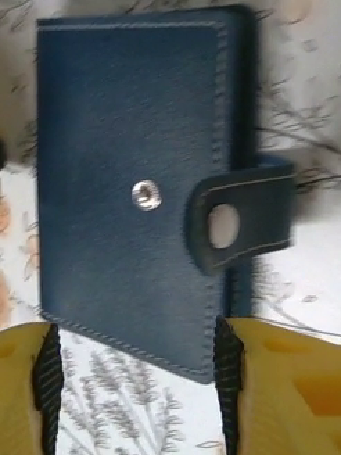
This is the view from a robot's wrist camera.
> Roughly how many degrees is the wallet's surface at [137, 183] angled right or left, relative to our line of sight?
Left by 37°
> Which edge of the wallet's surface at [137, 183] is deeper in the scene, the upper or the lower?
The lower edge
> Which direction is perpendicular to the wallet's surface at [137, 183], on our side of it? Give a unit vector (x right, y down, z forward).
(-0.54, 0.22, -0.81)
